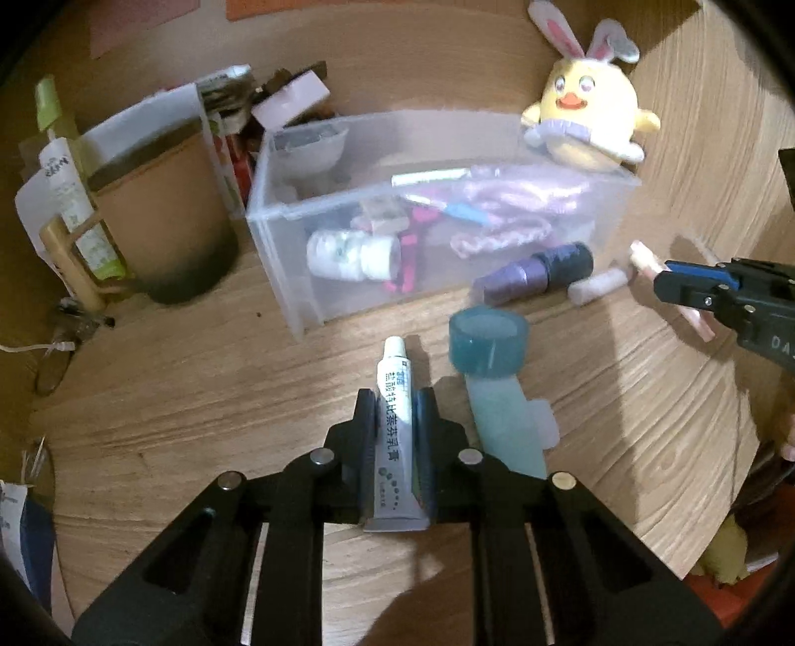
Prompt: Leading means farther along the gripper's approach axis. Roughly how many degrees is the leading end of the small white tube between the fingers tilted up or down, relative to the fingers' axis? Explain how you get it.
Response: Ends: upper (395, 336); lower (393, 531)
Axis, lower to upper (right, down, forward): (0.00, -0.70, 0.72)
Fingers: (-0.01, -0.27, 0.96)
Result: 29 deg up.

